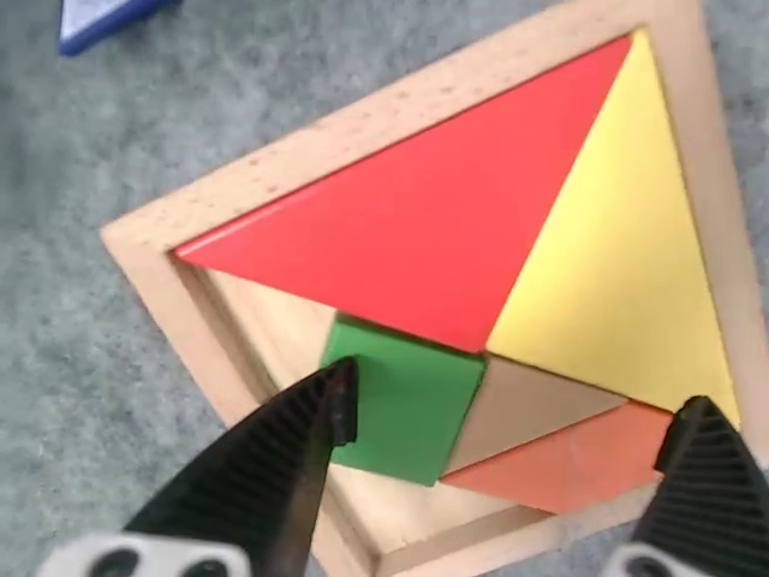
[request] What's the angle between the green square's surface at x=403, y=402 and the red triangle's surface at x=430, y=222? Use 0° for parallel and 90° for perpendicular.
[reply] 2°
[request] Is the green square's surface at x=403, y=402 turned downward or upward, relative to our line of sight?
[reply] down
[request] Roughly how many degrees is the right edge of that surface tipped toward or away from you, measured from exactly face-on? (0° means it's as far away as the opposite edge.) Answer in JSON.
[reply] {"direction": "away", "degrees": 2}
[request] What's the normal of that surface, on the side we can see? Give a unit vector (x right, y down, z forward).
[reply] (0.00, 0.40, -0.92)
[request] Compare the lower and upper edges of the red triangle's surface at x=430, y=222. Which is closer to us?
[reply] upper
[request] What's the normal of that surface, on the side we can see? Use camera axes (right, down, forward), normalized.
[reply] (0.04, 0.40, -0.92)
